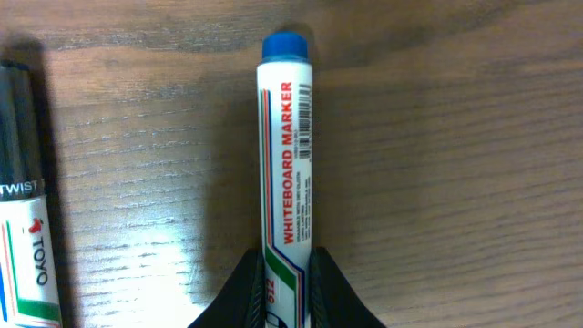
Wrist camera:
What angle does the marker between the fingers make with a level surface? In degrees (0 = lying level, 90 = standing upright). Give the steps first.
Ends: lower (286,327); upper (283,32)
Axis, upper to lower (right, down, forward): x=0.01, y=0.99, z=0.11
Up: x=0.09, y=0.10, z=-0.99
Result: 1°.
